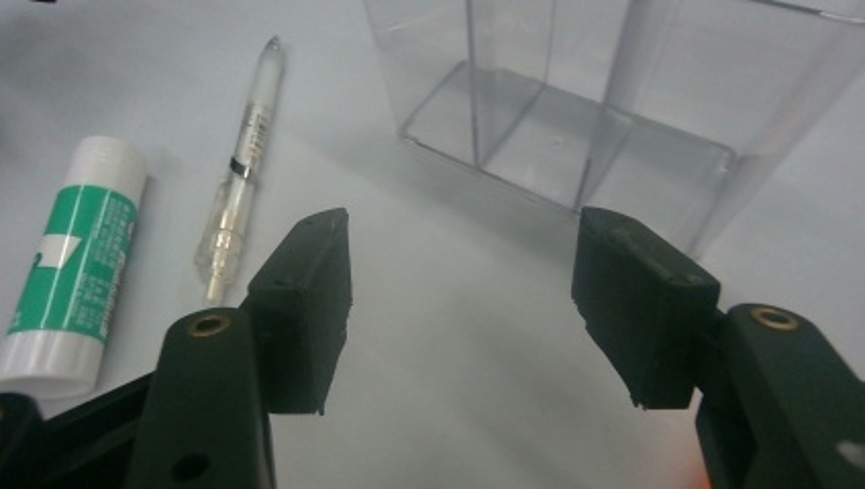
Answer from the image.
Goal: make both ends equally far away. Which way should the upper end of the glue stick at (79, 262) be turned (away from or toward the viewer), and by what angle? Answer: turn it 29 deg toward the viewer
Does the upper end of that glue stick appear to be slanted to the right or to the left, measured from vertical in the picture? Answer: to the right
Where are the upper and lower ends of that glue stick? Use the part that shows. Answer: (112, 137) and (43, 400)
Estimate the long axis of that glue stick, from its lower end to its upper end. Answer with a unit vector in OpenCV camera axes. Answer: x=-0.17, y=-0.85, z=0.50
